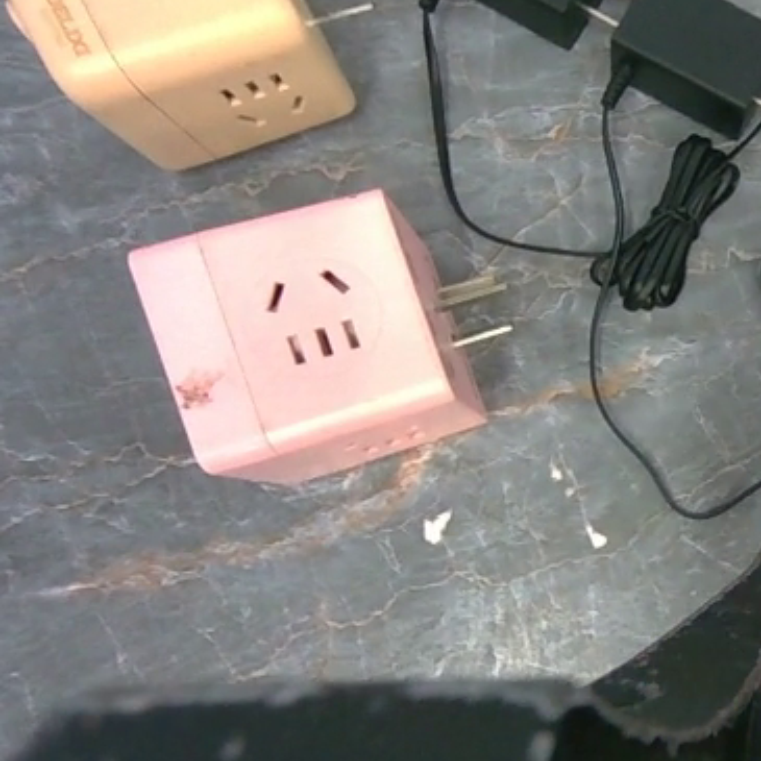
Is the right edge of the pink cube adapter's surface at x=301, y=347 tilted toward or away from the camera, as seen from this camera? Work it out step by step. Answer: Normal (right, down, forward): [-0.24, -0.17, -0.96]
Result: toward
